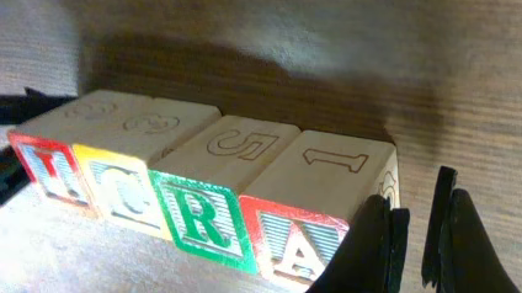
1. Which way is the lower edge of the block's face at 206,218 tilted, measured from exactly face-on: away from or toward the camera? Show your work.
Normal (right, down, forward): x=-0.57, y=0.52, z=-0.64
Result: Away.
